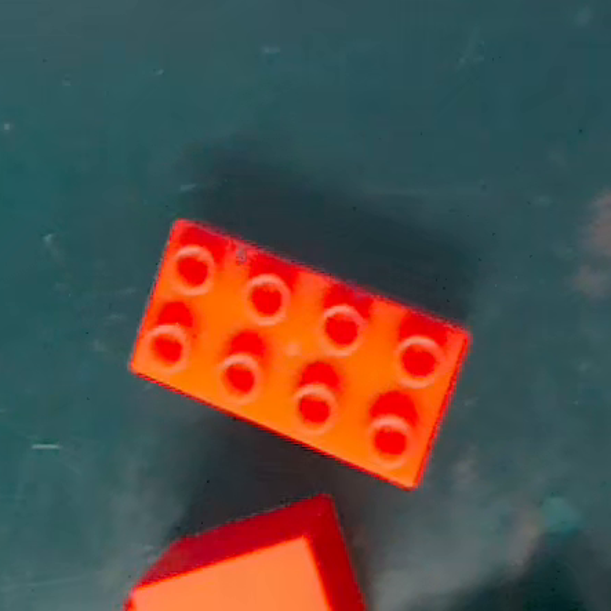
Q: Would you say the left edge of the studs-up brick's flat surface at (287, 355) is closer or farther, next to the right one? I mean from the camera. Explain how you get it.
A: Normal (right, down, forward): (-0.13, 0.03, -0.99)
Result: farther
